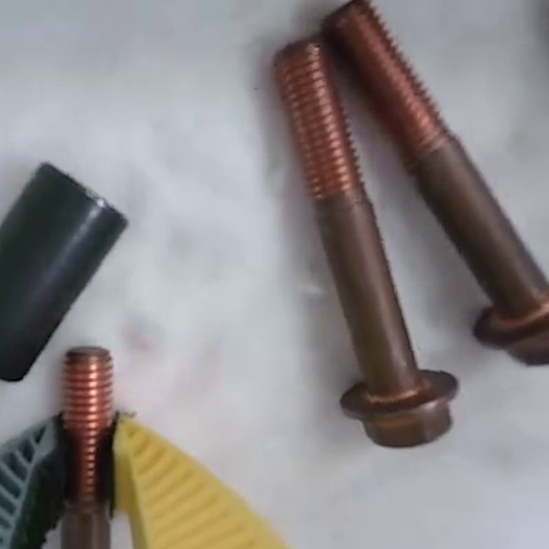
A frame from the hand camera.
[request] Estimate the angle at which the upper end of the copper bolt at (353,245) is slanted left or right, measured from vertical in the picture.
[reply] 16° left.
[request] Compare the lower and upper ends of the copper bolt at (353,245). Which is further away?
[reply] Lower.
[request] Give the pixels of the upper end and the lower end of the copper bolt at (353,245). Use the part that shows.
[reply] (294,42) and (413,445)
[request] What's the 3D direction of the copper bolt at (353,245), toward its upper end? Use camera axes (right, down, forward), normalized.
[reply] x=-0.30, y=-0.94, z=-0.15
